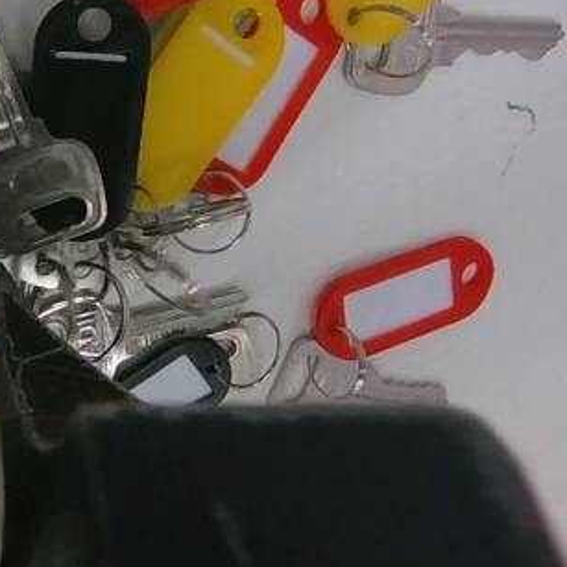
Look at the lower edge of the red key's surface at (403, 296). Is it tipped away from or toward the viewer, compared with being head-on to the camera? away
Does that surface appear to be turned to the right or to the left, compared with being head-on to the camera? right
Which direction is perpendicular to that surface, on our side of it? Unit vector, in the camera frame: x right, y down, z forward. [0.54, 0.35, -0.76]
